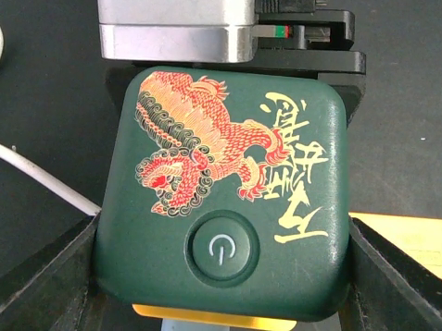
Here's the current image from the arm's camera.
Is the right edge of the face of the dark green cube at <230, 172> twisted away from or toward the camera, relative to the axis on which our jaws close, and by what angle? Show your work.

Normal (right, down, forward): [-0.01, -0.18, -0.98]
Line between the fingertips: [1.00, 0.01, -0.01]
Result: 0 degrees.

